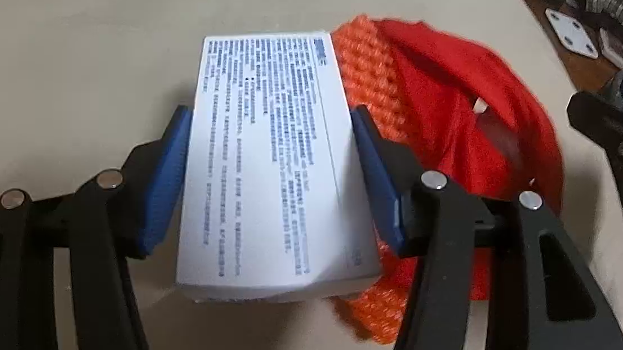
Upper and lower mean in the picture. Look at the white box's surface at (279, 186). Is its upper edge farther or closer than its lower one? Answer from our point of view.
Farther.
